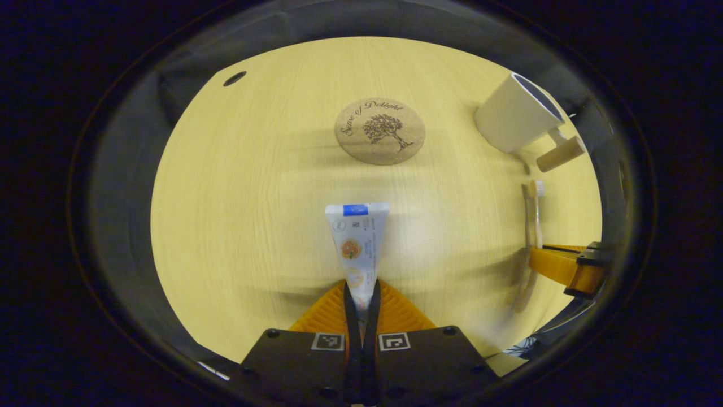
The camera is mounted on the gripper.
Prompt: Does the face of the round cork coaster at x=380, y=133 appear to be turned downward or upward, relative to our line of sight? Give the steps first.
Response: Normal (right, down, forward): x=-0.01, y=-0.15, z=-0.99
Result: Up

